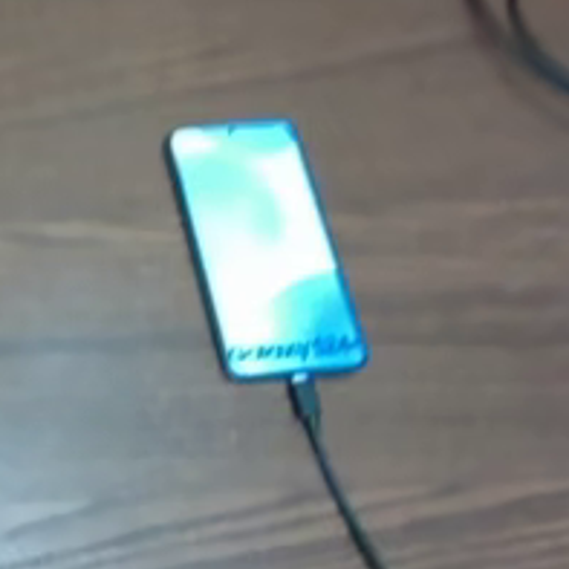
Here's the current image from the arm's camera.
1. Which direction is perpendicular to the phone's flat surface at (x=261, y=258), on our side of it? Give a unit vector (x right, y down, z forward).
[0.39, -0.41, -0.82]
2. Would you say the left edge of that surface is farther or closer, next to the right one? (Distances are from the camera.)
Closer.
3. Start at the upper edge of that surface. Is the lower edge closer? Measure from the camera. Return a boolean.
True
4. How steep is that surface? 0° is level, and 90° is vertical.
0 deg.
